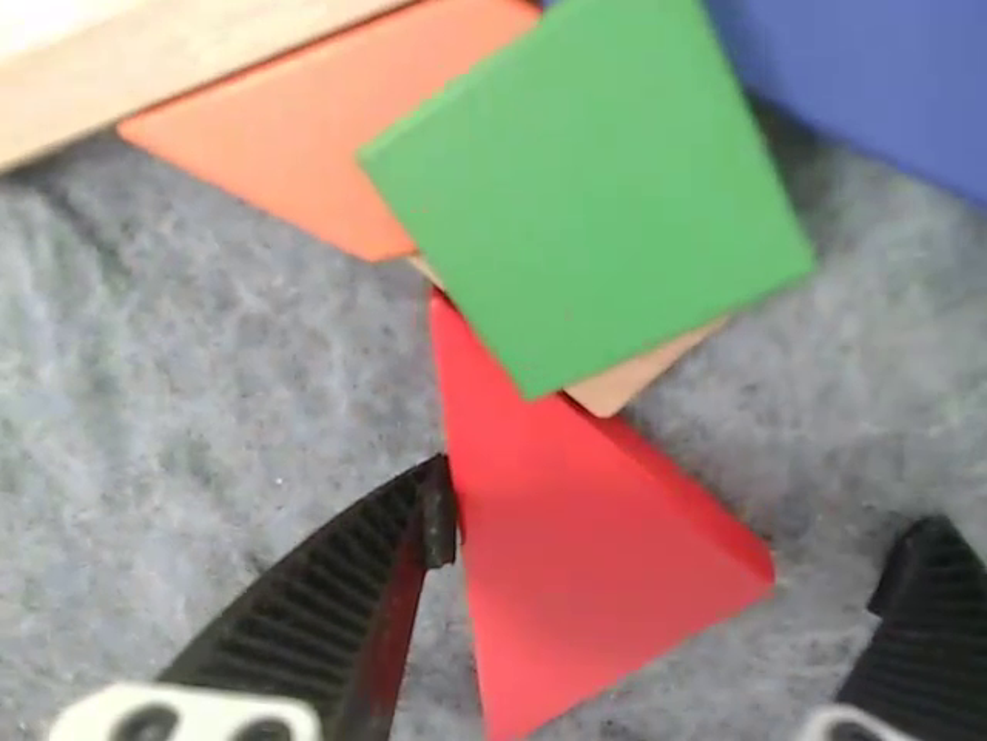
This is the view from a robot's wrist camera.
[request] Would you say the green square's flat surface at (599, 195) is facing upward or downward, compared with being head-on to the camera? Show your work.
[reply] Normal (right, down, forward): (-0.19, 0.49, -0.85)
Result: Down.
